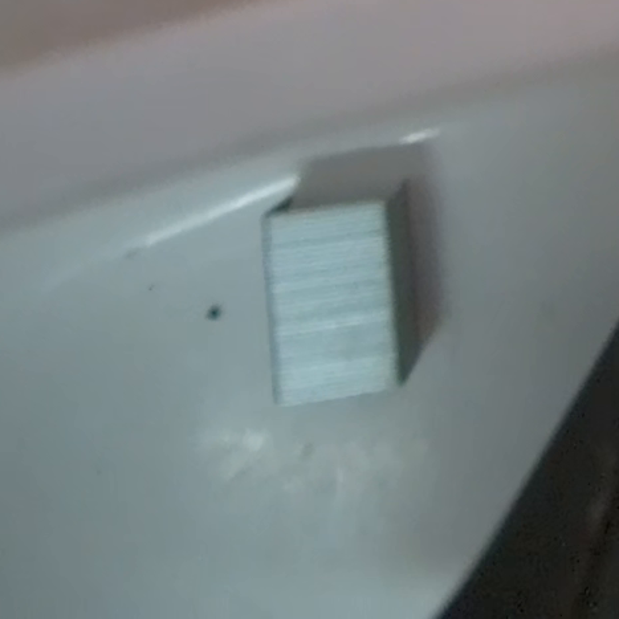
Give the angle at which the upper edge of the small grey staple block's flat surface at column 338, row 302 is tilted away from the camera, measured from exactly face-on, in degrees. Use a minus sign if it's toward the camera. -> -24
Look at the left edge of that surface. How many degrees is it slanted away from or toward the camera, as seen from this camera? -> away from the camera by 14°
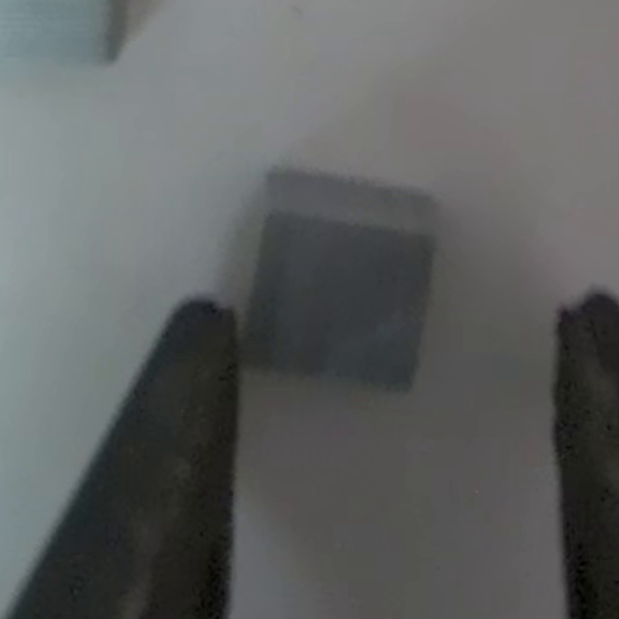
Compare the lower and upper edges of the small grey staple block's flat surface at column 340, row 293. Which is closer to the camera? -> the upper edge
